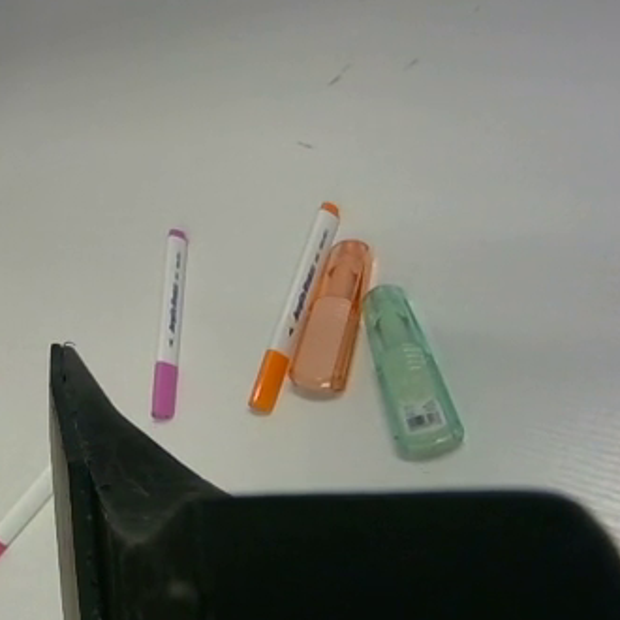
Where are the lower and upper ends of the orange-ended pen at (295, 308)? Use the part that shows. (258, 411) and (332, 203)
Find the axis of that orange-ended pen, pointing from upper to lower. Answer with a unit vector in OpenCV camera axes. [-0.29, 0.86, -0.41]
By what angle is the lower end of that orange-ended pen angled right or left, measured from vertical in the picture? 20° left.
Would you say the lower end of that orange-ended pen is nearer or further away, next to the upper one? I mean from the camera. Nearer.
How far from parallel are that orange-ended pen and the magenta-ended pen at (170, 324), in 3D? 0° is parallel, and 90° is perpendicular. 19°.
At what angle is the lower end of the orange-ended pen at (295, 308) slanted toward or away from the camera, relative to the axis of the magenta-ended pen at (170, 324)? 8° away.
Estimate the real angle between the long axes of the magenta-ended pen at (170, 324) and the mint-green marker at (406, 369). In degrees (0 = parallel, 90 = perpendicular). 10°.
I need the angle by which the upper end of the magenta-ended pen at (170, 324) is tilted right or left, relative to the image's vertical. 5° right.
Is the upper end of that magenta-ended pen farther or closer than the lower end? Farther.
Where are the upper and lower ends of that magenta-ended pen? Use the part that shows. (178, 229) and (162, 420)
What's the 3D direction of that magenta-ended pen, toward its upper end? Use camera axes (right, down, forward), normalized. [-0.02, -0.85, 0.52]
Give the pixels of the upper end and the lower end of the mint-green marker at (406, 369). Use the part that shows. (378, 287) and (435, 456)
